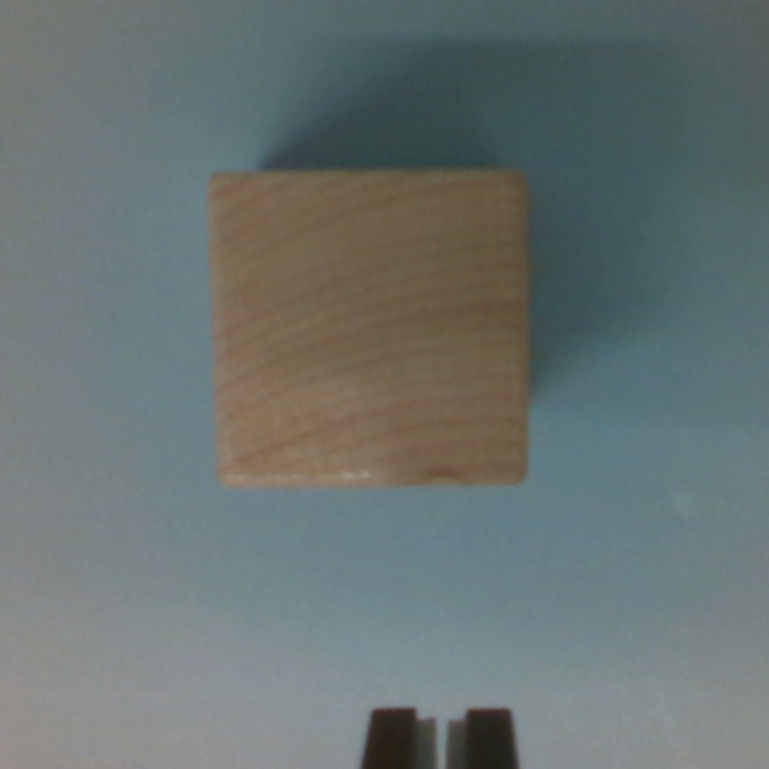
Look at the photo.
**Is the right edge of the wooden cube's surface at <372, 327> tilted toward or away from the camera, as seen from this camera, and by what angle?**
Toward by 3 degrees

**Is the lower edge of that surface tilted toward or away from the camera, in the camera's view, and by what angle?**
Away by 7 degrees

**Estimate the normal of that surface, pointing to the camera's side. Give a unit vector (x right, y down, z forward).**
x=-0.05, y=0.17, z=-0.98

